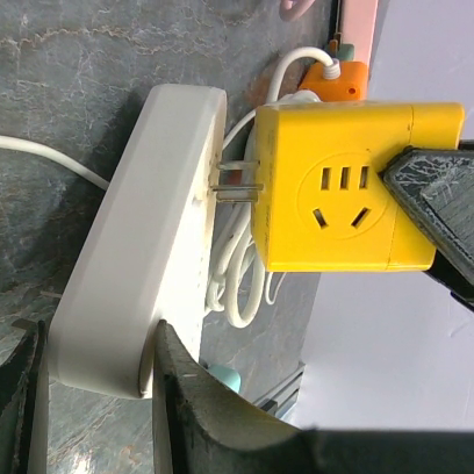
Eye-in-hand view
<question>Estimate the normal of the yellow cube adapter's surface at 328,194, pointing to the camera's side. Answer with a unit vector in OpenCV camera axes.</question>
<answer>x=0.04, y=0.28, z=-0.96</answer>
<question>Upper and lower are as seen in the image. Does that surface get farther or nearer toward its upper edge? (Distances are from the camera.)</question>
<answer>Nearer.</answer>
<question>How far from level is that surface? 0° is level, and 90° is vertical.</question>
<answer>66 degrees.</answer>
